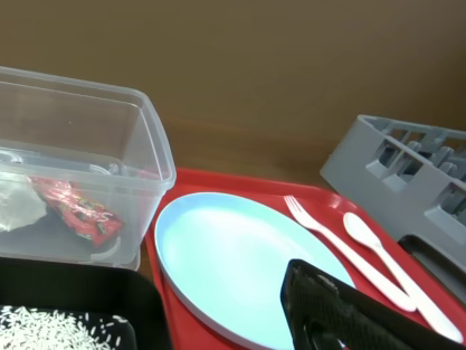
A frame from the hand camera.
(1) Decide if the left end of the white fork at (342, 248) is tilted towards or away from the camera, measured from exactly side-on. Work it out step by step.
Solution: Ends: left (283, 199); right (415, 309)
Axis, right to left (right, down, forward): [-0.56, -0.53, 0.63]
Result: away
